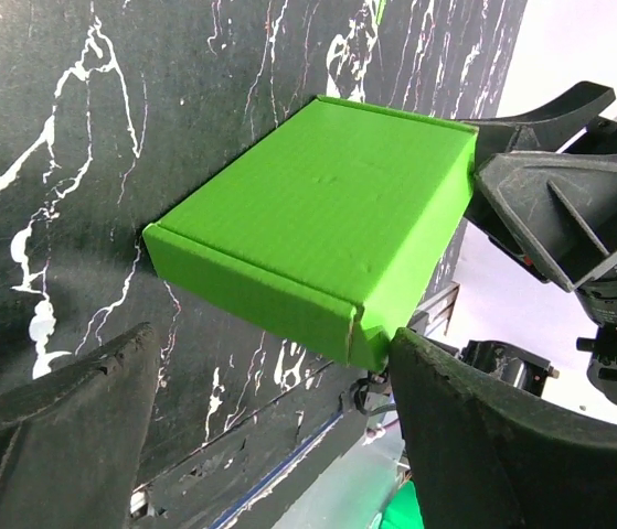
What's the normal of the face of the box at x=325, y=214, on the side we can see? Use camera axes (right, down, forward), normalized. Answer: x=-0.03, y=-0.73, z=-0.68
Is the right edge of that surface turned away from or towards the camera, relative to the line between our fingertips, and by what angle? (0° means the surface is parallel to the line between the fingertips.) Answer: 4 degrees towards
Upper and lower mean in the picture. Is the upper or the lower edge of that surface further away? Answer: Upper
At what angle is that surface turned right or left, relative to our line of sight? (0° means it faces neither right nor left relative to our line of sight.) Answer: 1 degree left
